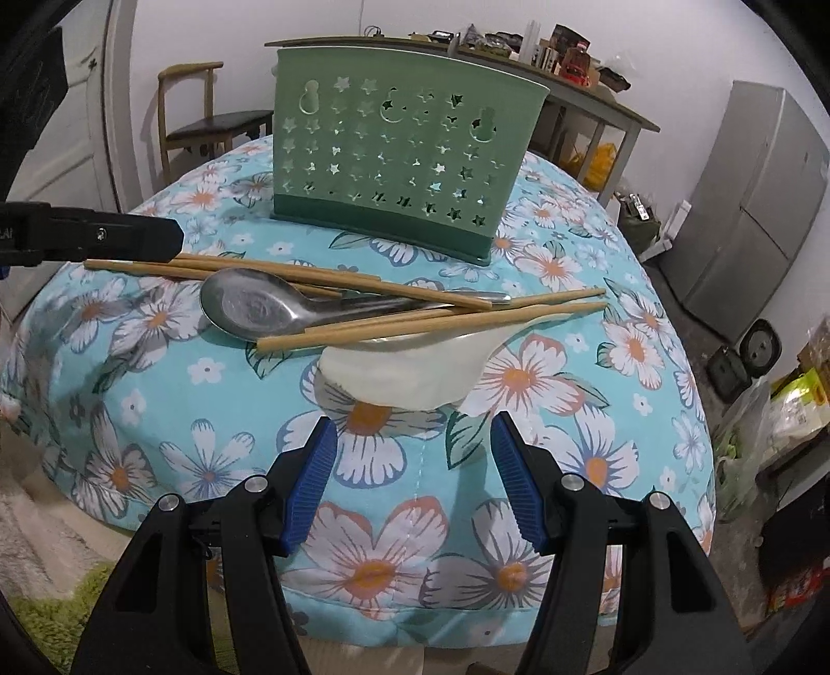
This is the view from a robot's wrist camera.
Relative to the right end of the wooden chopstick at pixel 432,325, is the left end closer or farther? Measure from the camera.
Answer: closer
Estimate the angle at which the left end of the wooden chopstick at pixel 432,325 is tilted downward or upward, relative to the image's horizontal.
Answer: 7 degrees down
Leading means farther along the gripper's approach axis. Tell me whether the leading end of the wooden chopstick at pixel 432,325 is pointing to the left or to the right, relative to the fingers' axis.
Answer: right
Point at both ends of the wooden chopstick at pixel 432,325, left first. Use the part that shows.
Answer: 256,348 and 607,305
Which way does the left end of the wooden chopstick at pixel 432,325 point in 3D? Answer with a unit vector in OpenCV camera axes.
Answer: (-0.93, 0.13, -0.34)
